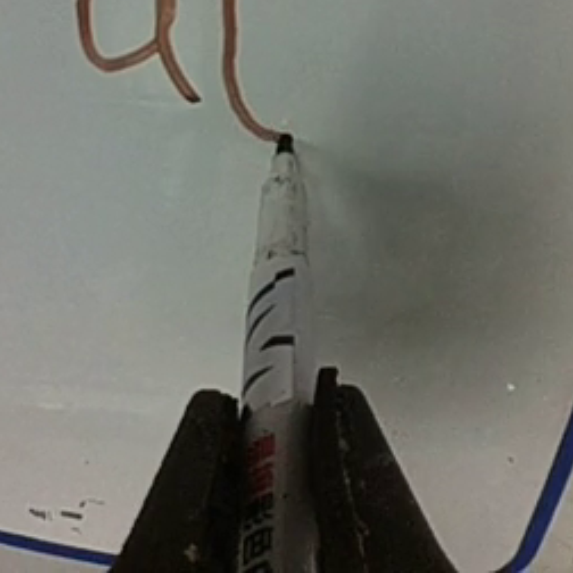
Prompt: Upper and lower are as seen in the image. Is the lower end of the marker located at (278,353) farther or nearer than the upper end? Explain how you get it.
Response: Ends: lower (273,572); upper (282,135)
Axis, upper to lower (right, down, forward): (0.00, 0.61, -0.79)
Result: nearer

